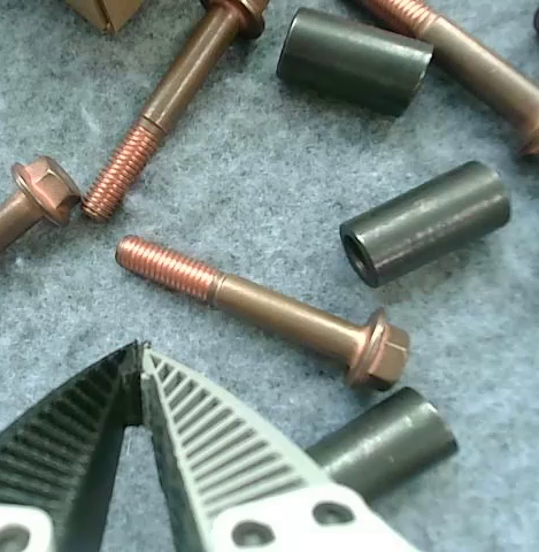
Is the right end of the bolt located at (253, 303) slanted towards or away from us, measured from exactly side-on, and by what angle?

Towards by 7 degrees

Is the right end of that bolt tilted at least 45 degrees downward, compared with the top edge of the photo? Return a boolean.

False

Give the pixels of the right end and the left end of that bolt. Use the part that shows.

(404, 366) and (117, 245)

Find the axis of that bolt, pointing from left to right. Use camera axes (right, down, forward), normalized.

(0.92, 0.38, -0.10)

